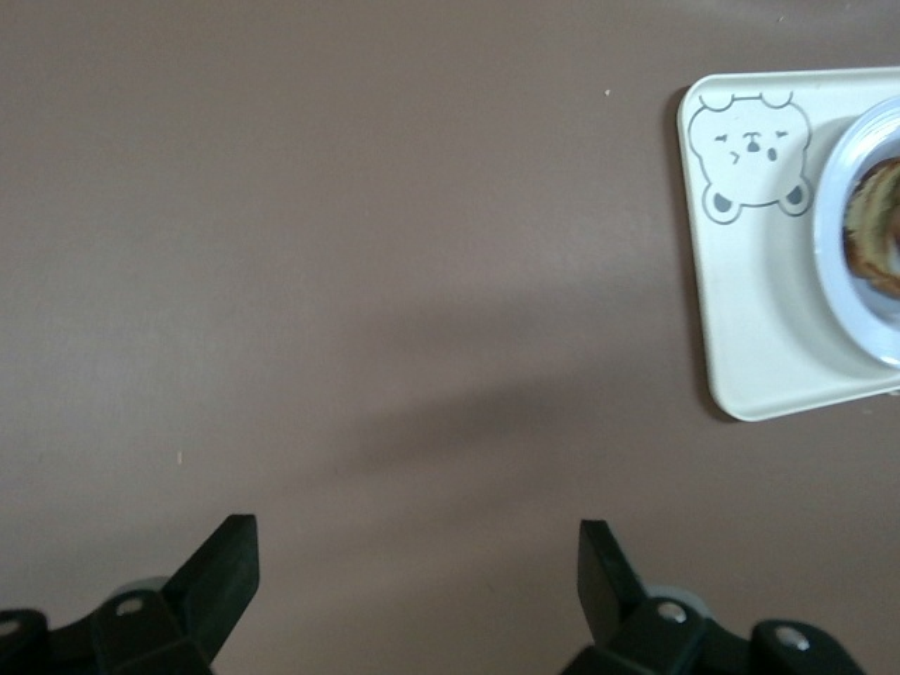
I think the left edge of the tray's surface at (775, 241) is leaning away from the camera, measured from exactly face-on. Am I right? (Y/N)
N
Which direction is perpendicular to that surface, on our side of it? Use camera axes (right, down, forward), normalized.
[0.22, -0.01, -0.98]
